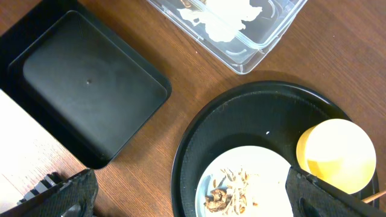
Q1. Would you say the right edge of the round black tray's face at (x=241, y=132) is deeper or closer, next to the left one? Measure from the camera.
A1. deeper

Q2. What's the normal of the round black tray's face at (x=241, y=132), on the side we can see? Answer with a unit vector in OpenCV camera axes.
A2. x=0.07, y=-0.11, z=-0.99

